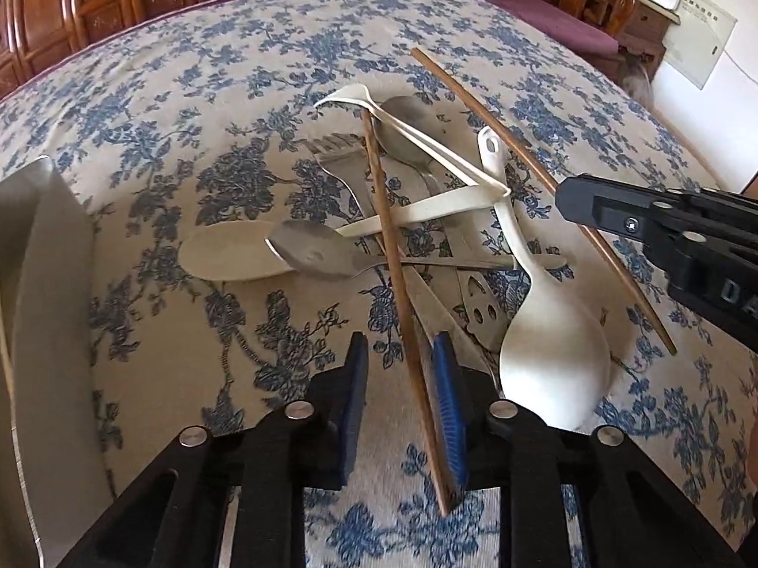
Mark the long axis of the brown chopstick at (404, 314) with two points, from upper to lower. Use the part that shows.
(364, 110) and (446, 516)
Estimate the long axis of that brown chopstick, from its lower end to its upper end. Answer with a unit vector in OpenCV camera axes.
(-0.15, -0.89, 0.43)
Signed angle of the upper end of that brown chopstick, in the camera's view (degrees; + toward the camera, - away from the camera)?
-29
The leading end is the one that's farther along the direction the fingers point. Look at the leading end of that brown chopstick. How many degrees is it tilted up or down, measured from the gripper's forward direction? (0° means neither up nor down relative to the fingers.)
Up by 44 degrees
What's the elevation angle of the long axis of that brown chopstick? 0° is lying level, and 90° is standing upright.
3 degrees
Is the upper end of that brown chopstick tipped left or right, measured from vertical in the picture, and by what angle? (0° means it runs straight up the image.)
Left by 11 degrees
